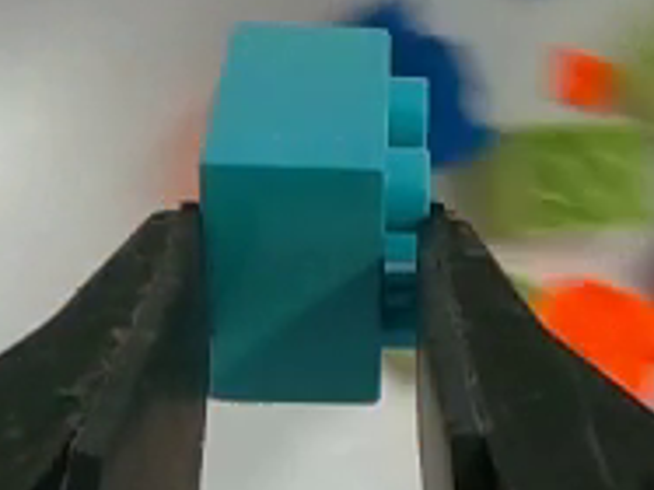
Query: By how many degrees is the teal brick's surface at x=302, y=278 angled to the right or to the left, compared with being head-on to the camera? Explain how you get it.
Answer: Normal (right, down, forward): [0.02, 0.59, -0.81]
Result: 0°
